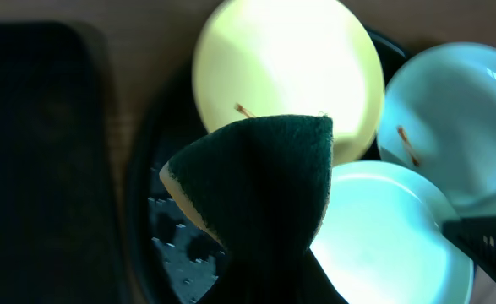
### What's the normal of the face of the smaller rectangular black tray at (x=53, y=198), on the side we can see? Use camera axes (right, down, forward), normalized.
x=0.16, y=-0.14, z=-0.98

